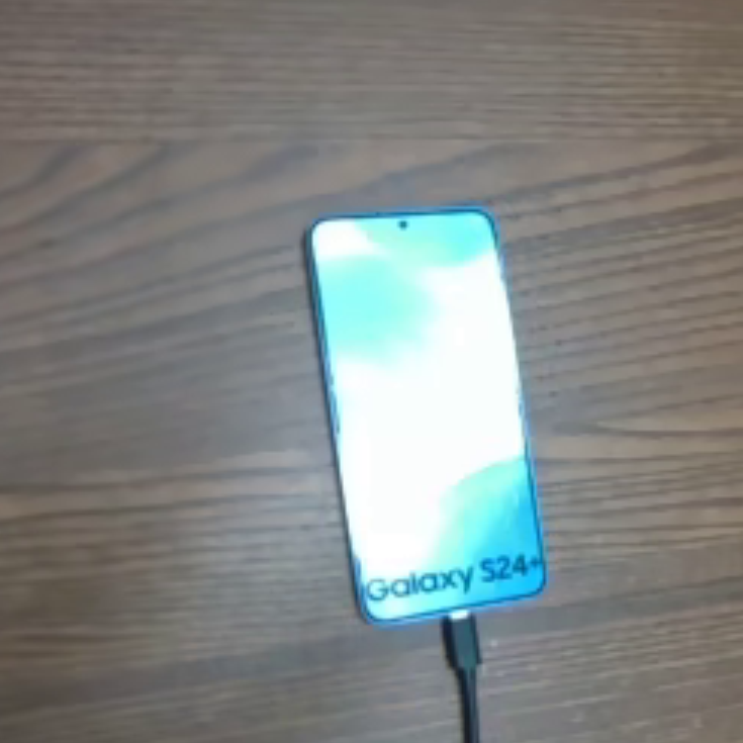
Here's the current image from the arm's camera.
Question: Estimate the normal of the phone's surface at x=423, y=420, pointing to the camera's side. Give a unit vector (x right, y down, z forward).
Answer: (0.13, -0.16, -0.98)

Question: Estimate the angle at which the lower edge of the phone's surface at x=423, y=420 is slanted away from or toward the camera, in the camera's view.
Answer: Toward the camera by 7°.

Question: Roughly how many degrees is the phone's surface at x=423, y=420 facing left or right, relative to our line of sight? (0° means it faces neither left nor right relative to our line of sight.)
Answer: Right by 10°.

